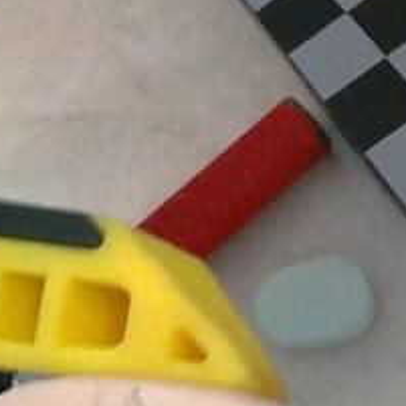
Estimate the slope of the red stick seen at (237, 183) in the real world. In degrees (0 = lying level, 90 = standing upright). 2 deg
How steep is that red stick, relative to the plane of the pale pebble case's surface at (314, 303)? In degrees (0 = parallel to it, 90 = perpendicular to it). 2 deg
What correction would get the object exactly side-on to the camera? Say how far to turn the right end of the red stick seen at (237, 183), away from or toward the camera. Turn it 2 deg away from the camera
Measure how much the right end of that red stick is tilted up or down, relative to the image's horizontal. 38 deg up
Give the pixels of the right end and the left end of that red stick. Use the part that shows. (317, 121) and (156, 246)
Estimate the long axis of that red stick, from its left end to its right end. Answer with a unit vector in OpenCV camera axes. [0.78, -0.61, -0.08]
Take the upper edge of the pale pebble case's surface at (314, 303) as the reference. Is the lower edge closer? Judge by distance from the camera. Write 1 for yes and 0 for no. 1
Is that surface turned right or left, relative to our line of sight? Left
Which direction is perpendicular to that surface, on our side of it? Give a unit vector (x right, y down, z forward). [-0.40, -0.36, -0.84]
